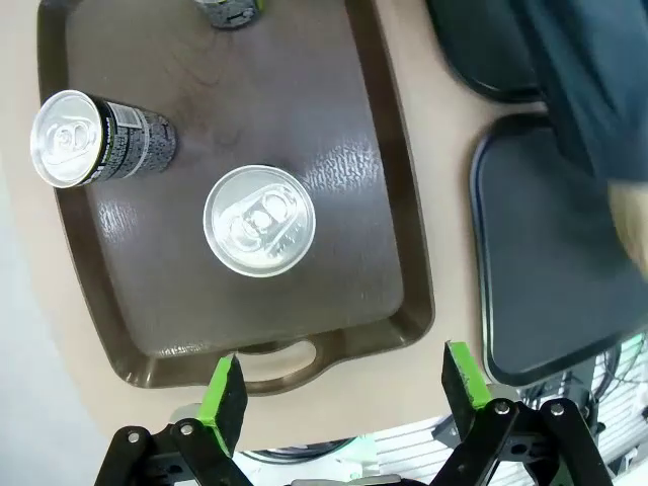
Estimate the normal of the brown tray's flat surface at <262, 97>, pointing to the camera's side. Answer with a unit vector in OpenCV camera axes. x=0.03, y=0.22, z=-0.98
